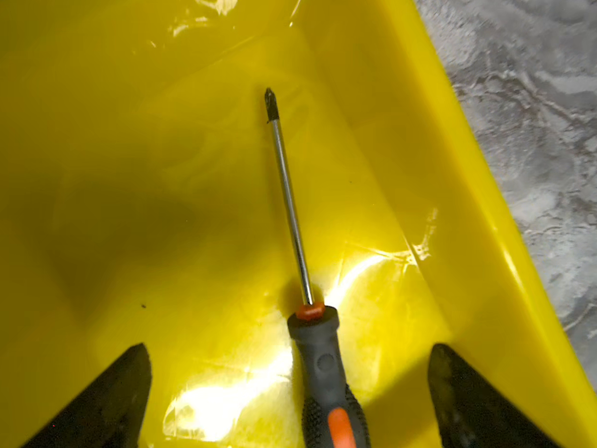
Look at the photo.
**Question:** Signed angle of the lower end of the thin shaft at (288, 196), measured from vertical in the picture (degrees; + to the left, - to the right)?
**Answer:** -11

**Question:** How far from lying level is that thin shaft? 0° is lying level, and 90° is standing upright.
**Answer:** 0 deg.

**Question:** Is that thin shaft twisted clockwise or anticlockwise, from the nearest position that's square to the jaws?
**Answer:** Anticlockwise.

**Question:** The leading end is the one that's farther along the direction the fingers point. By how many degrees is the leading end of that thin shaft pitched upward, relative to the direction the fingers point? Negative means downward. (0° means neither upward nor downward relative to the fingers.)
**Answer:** 64

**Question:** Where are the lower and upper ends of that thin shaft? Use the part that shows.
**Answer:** (309, 305) and (268, 88)

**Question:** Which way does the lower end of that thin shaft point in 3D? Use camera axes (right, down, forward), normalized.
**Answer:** x=0.20, y=0.97, z=0.11

